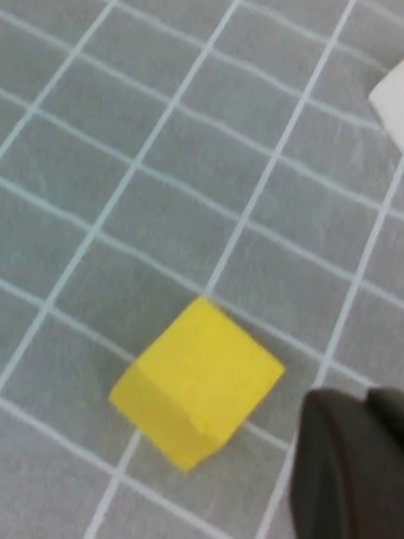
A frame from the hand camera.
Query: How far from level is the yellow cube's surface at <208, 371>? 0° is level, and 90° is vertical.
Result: 1°
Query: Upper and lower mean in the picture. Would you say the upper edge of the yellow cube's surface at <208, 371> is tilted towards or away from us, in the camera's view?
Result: away
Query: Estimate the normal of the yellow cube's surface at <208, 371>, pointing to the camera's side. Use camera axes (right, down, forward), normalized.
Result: [0.33, -0.46, -0.83]
